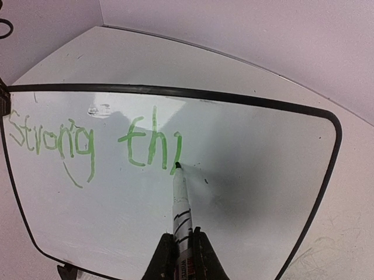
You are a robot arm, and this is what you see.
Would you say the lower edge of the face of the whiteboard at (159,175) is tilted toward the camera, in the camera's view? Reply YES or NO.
NO
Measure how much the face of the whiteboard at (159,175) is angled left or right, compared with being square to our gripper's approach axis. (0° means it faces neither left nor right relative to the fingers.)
left by 5°
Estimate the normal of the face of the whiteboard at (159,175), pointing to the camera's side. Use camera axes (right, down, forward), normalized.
[-0.07, 0.28, -0.96]
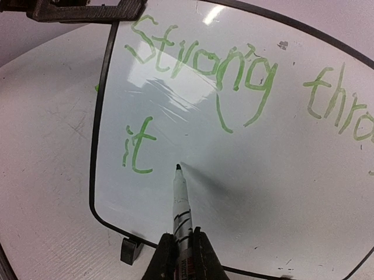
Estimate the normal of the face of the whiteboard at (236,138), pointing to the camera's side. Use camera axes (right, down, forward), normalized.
[-0.20, 0.27, -0.94]
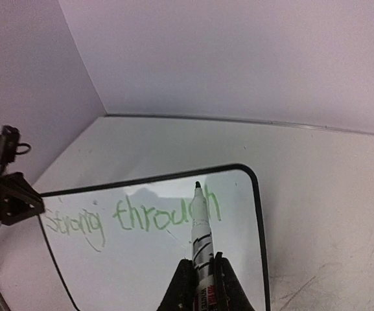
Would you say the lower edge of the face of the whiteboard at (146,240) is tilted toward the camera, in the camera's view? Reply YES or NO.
NO
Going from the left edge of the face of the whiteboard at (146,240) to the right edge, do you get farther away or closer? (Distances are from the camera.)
closer
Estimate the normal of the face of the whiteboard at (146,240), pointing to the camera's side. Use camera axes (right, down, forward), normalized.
[-0.20, 0.11, -0.97]
